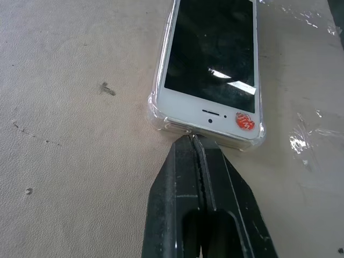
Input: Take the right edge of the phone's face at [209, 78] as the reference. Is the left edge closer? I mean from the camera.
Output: Yes
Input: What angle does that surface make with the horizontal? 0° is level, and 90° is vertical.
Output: 5°
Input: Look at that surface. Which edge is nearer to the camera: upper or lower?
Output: Lower
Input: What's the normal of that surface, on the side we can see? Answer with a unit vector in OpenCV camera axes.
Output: x=0.23, y=-0.37, z=-0.90
